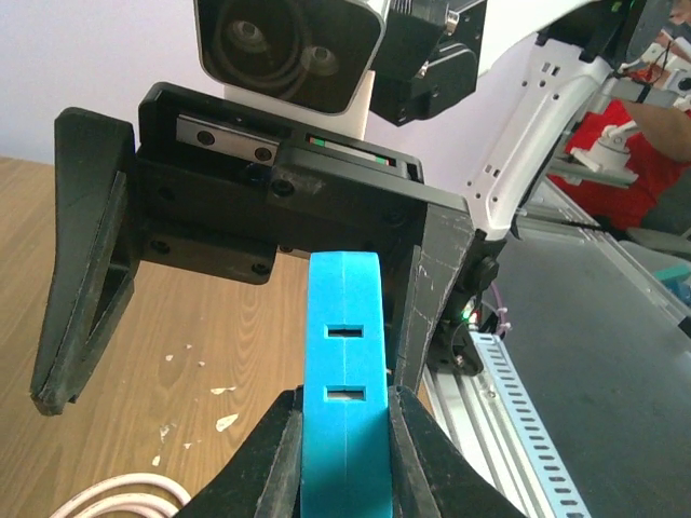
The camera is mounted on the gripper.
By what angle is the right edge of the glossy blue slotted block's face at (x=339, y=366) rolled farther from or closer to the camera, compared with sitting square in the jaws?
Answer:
2° farther
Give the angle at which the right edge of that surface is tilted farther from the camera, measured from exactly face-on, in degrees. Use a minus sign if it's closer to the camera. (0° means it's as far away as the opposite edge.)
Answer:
0
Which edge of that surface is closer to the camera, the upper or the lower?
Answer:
Lower
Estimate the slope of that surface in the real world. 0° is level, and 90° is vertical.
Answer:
26°
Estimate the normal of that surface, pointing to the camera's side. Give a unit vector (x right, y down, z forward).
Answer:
x=0.02, y=-0.53, z=-0.85
